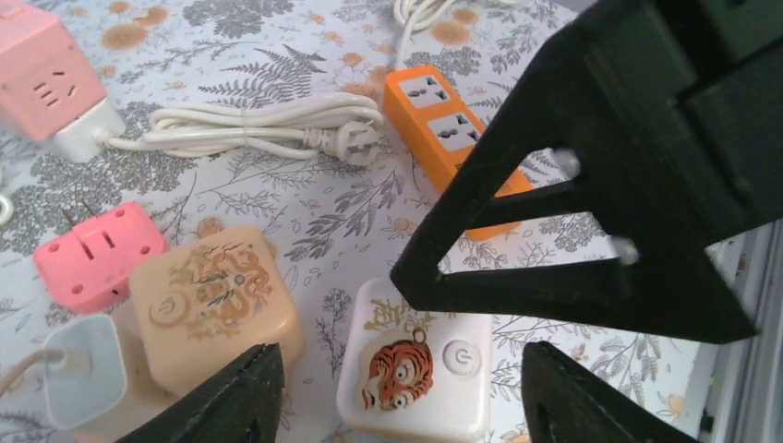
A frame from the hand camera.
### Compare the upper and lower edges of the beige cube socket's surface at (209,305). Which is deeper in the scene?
the upper edge

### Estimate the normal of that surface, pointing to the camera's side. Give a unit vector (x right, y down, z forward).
x=0.10, y=-0.53, z=-0.84

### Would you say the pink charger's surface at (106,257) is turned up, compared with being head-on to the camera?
yes

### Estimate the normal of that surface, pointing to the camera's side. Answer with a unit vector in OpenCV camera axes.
x=0.09, y=-0.53, z=-0.85

